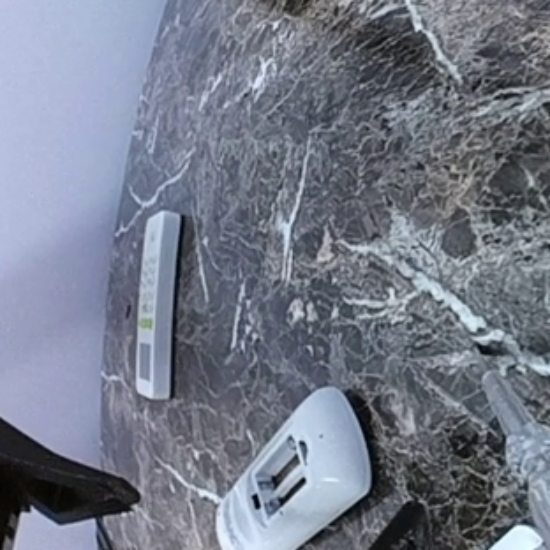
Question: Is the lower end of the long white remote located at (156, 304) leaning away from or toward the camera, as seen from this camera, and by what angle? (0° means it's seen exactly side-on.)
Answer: toward by 3°

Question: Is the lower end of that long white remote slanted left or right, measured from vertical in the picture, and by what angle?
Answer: left by 4°

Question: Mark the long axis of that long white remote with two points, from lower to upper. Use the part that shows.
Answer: (153, 398) and (165, 211)

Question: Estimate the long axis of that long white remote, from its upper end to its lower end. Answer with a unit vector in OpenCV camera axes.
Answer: x=-0.07, y=0.99, z=-0.11

